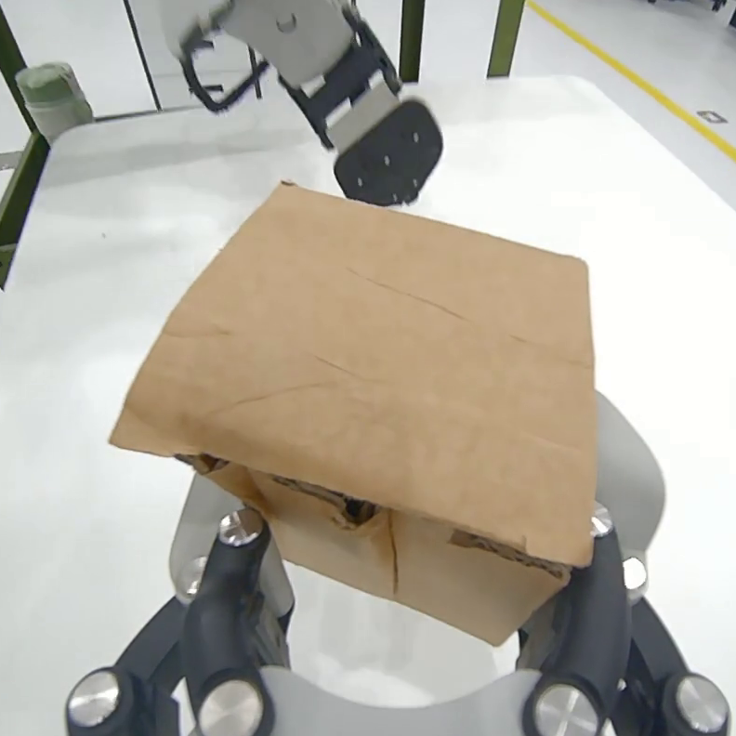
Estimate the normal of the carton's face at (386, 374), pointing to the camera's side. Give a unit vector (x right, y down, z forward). [0.01, -0.61, -0.79]
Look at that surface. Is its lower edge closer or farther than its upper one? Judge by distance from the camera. Closer.
